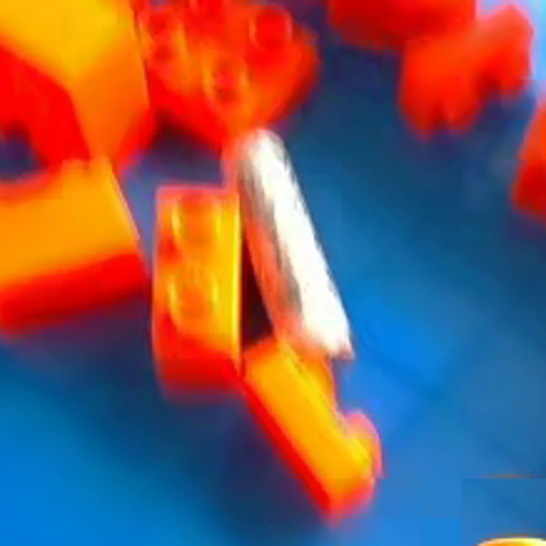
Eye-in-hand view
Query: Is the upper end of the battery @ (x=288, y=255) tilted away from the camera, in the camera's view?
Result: Yes
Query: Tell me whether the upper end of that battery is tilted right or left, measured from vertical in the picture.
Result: Left
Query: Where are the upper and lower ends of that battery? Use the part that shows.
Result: (x=246, y=135) and (x=327, y=365)
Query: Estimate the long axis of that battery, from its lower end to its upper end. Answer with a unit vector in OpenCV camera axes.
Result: (-0.28, -0.82, 0.50)
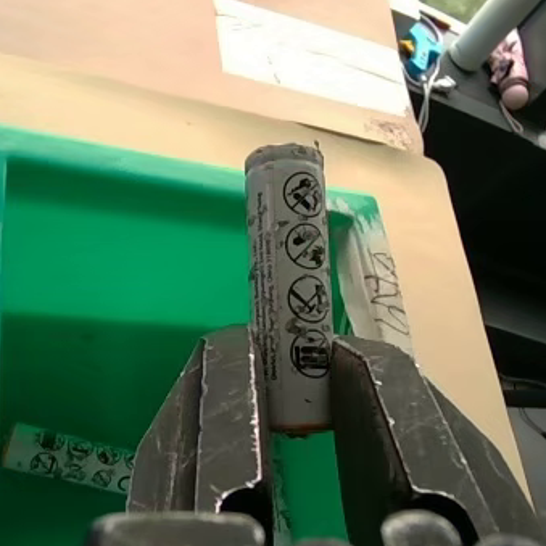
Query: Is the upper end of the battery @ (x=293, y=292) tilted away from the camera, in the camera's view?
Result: Yes
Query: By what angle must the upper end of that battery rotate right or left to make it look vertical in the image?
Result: Turn it 2 deg right
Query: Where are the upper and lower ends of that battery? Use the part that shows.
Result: (x=288, y=144) and (x=297, y=435)
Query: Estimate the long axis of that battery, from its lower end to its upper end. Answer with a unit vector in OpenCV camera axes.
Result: (-0.02, -0.93, 0.36)
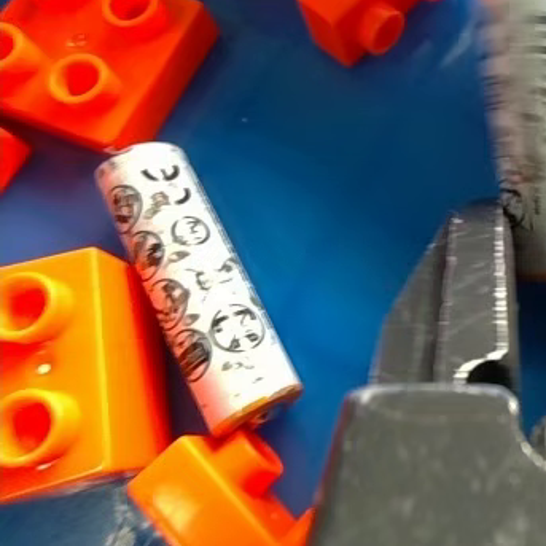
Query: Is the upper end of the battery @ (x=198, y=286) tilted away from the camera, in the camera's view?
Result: Yes
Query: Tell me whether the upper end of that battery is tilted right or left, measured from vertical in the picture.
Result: Left
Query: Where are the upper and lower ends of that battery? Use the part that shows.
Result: (x=133, y=146) and (x=261, y=420)
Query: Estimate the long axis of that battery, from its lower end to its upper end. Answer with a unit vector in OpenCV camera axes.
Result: (-0.42, -0.84, 0.35)
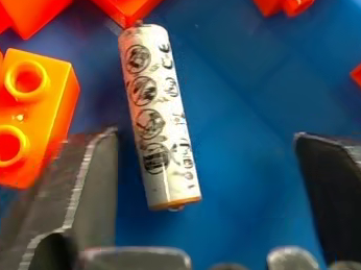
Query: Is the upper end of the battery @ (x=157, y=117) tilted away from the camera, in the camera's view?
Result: Yes
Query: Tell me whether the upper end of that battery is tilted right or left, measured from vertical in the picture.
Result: Left
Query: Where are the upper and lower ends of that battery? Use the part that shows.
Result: (x=138, y=23) and (x=176, y=209)
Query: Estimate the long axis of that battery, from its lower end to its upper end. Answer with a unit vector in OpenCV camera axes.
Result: (-0.21, -0.95, 0.24)
